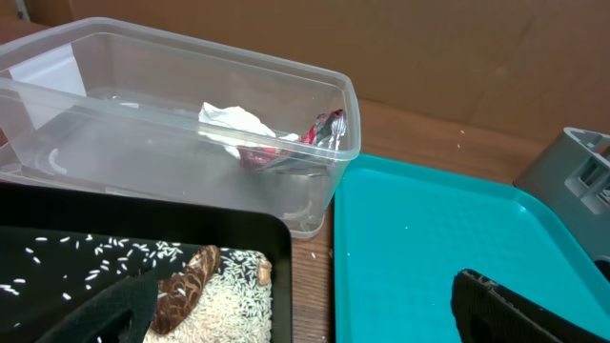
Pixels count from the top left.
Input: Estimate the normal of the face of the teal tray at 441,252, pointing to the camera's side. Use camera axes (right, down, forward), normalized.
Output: x=0.21, y=-0.77, z=-0.61
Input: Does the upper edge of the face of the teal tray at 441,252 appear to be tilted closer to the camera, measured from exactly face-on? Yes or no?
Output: No.
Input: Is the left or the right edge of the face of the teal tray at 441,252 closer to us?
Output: Left.
